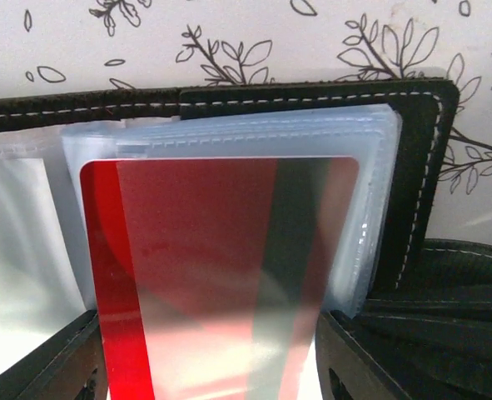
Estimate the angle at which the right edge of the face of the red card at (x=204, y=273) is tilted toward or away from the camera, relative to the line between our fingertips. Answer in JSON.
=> {"direction": "away", "degrees": 6}
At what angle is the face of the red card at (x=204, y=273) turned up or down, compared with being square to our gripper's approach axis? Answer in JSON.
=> {"direction": "down", "degrees": 3}
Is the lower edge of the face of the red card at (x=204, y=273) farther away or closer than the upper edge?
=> Farther away
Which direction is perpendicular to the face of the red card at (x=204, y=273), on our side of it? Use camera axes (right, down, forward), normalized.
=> x=0.18, y=0.46, z=-0.87
